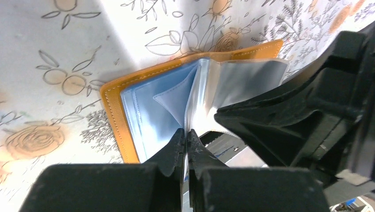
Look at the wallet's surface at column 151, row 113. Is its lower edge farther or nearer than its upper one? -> Farther.
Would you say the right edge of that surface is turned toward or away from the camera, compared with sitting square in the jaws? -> Away from the camera.
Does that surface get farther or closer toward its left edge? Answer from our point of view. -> Closer.
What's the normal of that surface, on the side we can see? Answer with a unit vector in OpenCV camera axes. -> [0.54, 0.55, -0.64]
